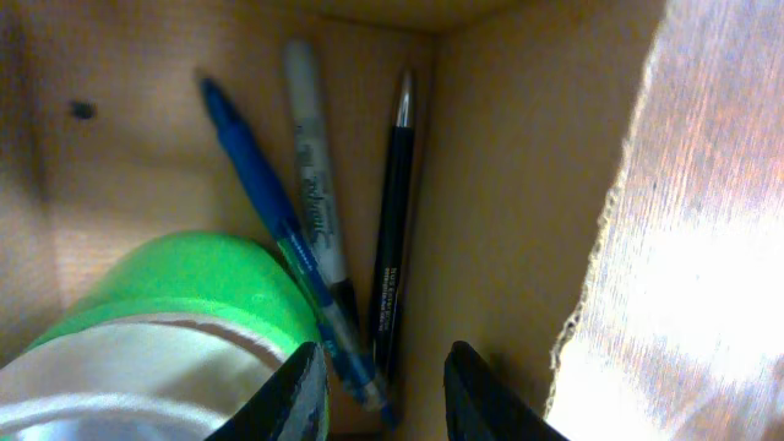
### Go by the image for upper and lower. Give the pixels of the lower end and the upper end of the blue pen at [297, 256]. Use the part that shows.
[388, 427] and [204, 79]

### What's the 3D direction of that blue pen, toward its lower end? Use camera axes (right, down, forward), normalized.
[0.39, 0.88, 0.27]

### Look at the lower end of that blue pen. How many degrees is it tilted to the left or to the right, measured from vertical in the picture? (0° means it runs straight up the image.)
28 degrees right.

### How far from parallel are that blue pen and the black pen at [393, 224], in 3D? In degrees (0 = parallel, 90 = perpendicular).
28 degrees.

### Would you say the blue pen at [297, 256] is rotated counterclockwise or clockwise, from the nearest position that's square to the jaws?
CCW.

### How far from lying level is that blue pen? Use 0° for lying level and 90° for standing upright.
7 degrees.

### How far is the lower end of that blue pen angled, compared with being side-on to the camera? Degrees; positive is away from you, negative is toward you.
18

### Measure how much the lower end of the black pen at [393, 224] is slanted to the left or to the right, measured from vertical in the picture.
5 degrees left.

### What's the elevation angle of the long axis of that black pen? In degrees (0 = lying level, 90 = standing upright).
2 degrees.

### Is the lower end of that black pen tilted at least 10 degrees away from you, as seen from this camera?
Yes.

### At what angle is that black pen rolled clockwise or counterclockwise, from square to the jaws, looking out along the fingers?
5 degrees CW.

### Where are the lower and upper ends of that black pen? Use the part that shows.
[378, 379] and [407, 71]

